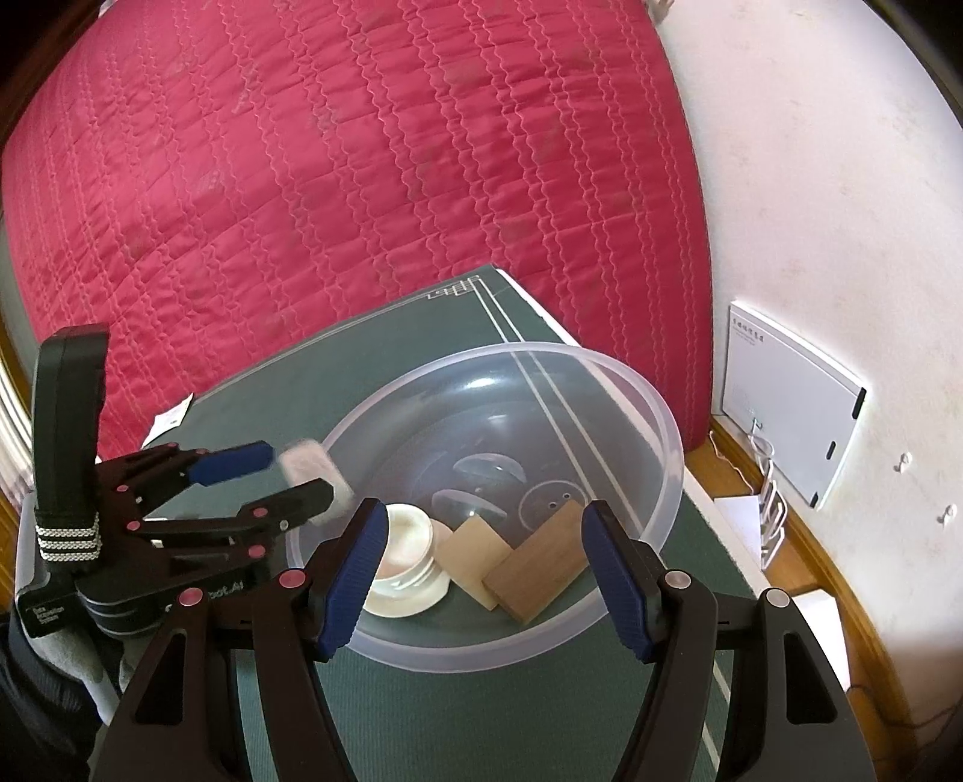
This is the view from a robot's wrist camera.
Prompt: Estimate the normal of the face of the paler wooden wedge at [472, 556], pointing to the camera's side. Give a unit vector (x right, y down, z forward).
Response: (0.18, -0.37, -0.91)

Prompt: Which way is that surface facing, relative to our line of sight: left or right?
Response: right

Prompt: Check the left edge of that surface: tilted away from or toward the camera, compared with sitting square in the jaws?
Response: toward

